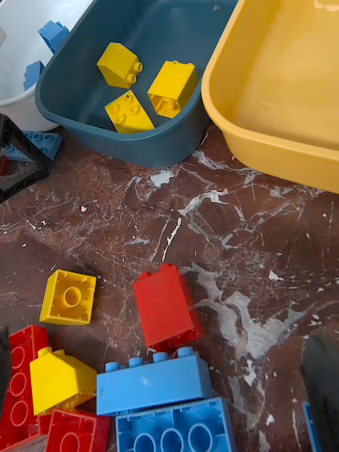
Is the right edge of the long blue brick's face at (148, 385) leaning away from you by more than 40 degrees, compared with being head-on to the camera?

No

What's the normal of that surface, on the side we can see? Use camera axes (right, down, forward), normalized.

(-0.31, -0.38, -0.88)

